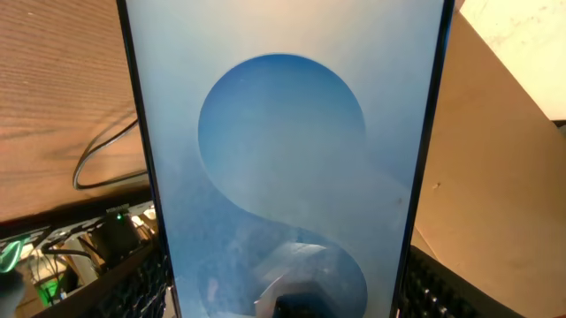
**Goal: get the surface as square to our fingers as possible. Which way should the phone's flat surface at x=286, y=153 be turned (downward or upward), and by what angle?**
Turn it 7 degrees downward.

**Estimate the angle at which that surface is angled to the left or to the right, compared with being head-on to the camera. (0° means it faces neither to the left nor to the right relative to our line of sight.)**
1 degree to the left.

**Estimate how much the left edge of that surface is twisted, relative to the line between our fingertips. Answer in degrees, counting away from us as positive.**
1

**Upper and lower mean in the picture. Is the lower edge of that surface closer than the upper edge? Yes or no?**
No.

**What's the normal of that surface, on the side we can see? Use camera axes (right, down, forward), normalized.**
x=-0.03, y=0.33, z=-0.94

